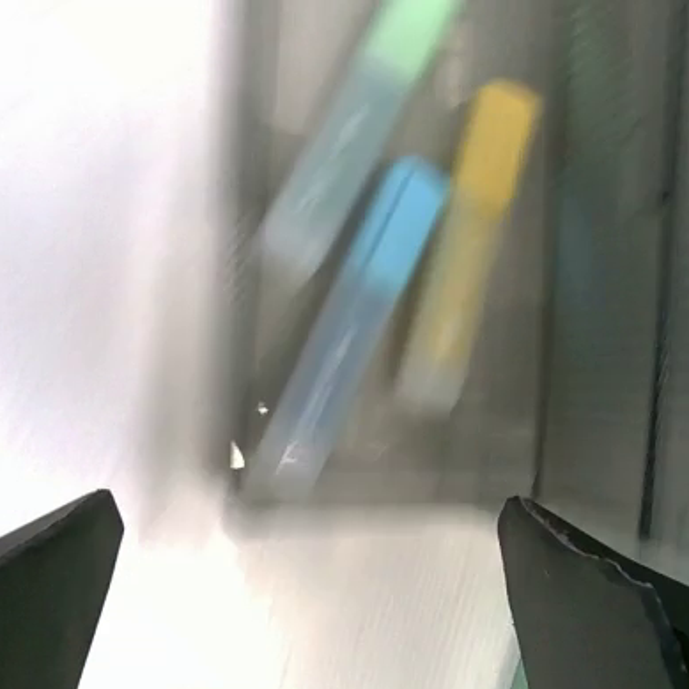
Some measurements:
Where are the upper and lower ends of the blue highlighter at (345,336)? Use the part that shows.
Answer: (423,161) and (273,501)
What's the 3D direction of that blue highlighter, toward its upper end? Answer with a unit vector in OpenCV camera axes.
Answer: x=0.40, y=-0.91, z=-0.13
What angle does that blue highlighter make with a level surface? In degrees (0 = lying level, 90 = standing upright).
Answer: 17°
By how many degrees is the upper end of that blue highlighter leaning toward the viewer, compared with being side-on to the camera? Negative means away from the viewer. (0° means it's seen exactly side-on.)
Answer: 7
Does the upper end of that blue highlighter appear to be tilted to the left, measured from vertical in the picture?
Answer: no
